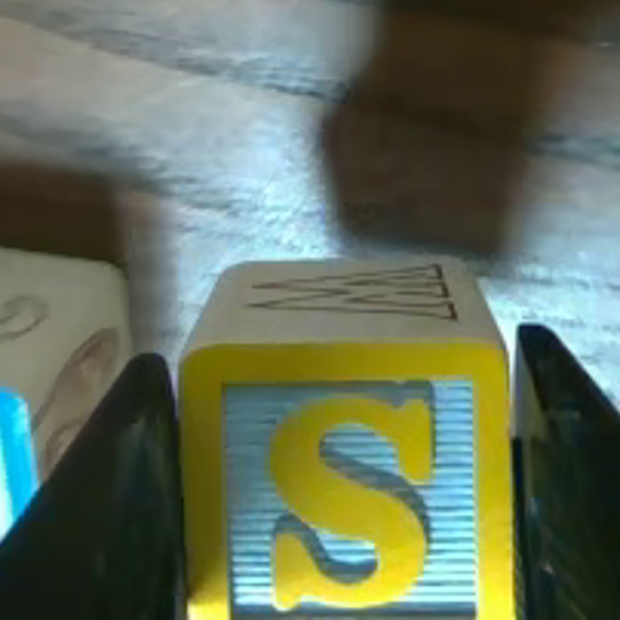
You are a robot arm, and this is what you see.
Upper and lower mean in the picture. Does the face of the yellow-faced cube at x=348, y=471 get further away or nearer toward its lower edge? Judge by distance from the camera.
further away
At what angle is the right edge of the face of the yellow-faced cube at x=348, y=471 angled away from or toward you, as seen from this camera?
2° toward
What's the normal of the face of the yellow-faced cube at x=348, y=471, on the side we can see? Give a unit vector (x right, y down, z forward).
(-0.06, 0.26, -0.96)
